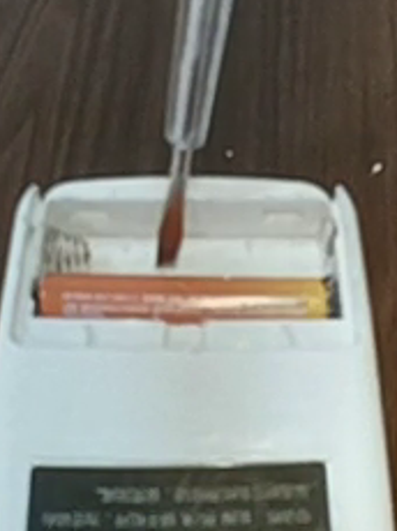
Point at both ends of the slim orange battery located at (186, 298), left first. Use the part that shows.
(37, 292) and (335, 301)
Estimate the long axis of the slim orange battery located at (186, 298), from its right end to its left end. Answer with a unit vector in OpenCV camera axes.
(-1.00, -0.03, -0.01)
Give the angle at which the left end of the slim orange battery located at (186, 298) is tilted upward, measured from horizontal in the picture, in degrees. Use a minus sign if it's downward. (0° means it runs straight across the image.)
2
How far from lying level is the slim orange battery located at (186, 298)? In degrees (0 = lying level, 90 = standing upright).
26 deg.
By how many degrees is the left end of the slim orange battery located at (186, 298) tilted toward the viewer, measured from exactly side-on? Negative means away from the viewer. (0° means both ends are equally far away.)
0
